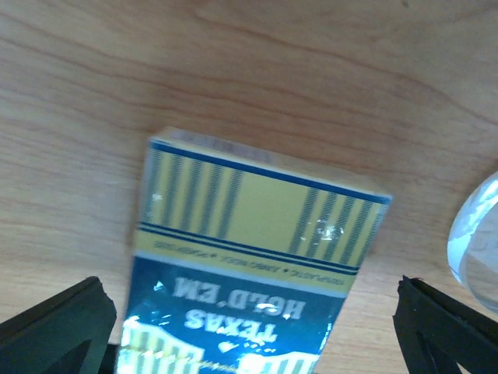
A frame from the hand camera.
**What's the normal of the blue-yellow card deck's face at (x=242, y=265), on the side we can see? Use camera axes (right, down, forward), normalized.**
x=0.03, y=0.34, z=-0.94

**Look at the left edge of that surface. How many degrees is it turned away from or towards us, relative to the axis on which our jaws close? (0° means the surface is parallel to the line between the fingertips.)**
towards by 3°

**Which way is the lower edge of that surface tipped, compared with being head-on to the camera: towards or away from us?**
away

